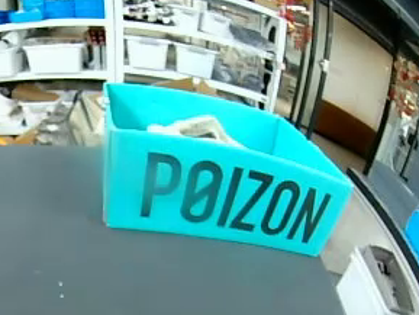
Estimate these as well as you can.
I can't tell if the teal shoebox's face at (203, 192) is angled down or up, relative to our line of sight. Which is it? Down
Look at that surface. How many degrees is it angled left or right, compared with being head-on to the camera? 14 degrees right
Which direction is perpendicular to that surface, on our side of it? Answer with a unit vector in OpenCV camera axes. (0.24, 0.42, -0.88)
